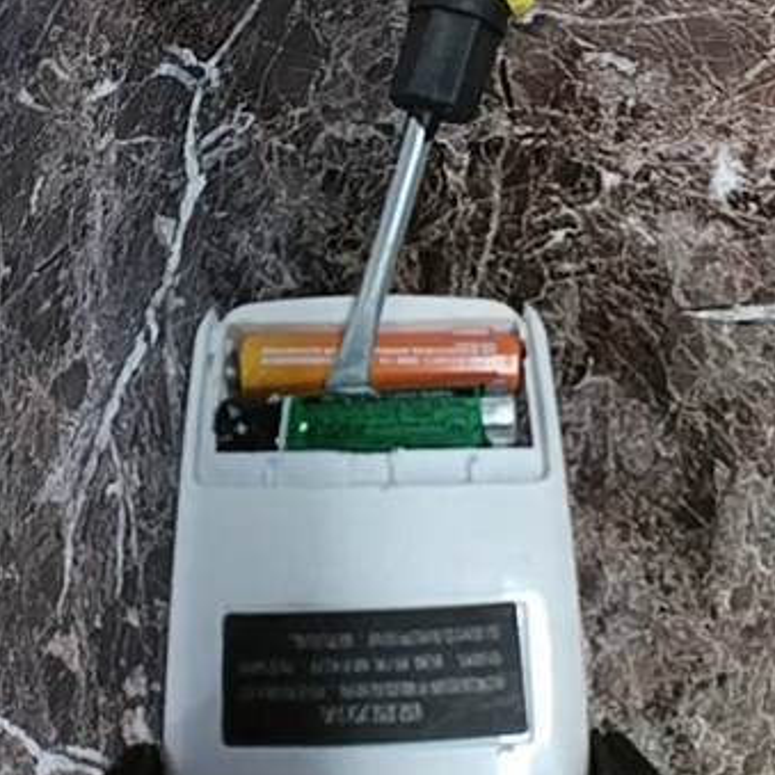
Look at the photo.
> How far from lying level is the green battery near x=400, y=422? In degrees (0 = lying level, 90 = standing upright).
20°
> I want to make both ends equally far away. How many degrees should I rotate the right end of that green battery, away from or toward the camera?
turn it 2° toward the camera
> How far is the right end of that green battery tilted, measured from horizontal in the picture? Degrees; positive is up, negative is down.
2
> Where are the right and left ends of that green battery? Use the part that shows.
x=517, y=418 and x=284, y=425
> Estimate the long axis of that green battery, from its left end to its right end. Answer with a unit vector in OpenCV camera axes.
[1.00, -0.03, 0.02]
